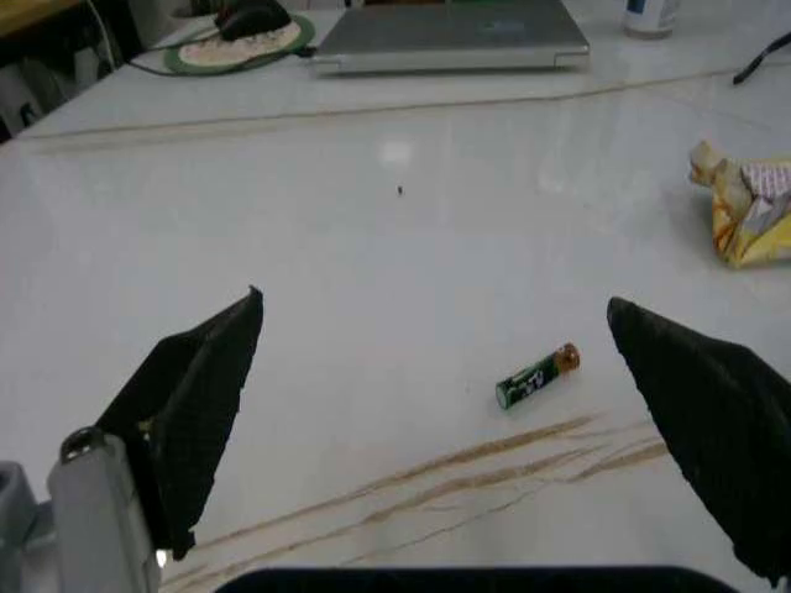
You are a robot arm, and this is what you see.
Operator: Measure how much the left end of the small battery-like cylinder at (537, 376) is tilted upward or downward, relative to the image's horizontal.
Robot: 31 deg downward
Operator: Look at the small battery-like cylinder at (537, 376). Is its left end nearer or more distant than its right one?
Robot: Nearer
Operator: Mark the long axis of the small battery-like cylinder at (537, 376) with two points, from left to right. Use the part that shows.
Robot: (497, 399) and (578, 351)
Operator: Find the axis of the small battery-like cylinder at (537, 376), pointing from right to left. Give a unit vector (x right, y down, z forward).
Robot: [-0.91, 0.32, -0.27]
